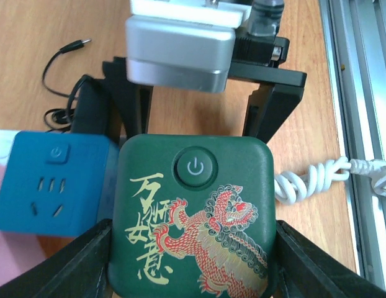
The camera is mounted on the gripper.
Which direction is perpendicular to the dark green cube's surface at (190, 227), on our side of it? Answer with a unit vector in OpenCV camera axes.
(-0.02, -0.21, -0.98)
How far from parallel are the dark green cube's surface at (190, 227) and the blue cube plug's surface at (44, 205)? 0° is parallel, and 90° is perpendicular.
4°.
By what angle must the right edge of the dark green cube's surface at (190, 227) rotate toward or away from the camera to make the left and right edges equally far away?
Turn it 2° away from the camera.
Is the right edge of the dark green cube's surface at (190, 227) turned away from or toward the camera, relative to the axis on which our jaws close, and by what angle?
1° toward.
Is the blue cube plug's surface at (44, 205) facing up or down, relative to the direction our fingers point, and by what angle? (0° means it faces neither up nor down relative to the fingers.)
42° up.
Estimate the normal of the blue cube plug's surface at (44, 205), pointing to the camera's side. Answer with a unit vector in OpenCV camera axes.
(0.00, -0.27, -0.96)
